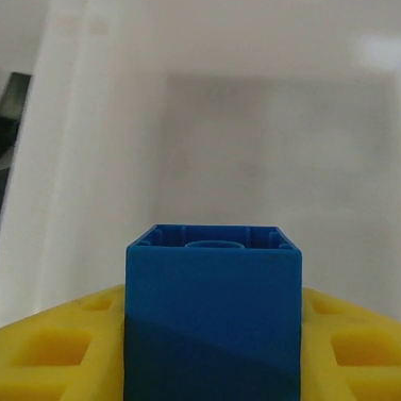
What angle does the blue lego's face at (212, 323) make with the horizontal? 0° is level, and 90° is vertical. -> 14°
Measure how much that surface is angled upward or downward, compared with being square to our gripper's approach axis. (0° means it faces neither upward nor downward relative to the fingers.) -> 28° up
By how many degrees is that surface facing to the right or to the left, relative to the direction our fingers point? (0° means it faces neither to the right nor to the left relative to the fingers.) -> 1° left
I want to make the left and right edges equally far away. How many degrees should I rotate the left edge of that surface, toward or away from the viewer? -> Turn it 1° toward the viewer
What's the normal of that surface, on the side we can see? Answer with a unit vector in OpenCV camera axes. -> (-0.04, 0.06, -1.00)
